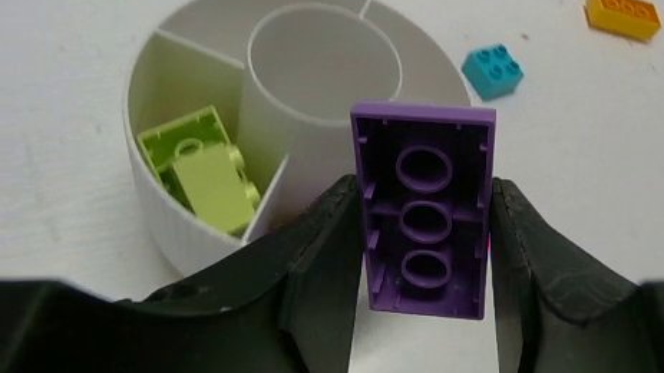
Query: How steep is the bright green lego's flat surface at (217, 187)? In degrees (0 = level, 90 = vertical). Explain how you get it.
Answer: Normal (right, down, forward): [0.28, -0.15, -0.95]
Up: [0.17, -0.48, -0.86]
Result: 20°
